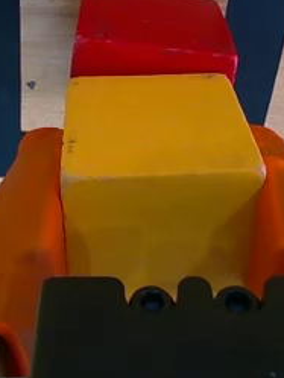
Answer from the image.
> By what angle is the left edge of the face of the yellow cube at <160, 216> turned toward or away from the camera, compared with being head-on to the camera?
6 deg toward the camera
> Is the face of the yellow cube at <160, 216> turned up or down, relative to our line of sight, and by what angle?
41 deg down
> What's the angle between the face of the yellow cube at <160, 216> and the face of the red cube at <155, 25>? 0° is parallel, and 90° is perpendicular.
88 deg
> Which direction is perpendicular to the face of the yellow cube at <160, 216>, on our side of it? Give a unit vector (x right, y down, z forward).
x=0.05, y=0.62, z=-0.78
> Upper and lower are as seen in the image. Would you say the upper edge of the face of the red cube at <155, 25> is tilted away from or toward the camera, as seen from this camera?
Away from the camera
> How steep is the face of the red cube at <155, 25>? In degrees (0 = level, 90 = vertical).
88 deg
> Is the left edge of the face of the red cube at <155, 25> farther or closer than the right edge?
Closer
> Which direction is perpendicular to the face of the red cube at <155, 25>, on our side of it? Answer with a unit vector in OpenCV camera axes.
x=0.13, y=-0.80, z=-0.59
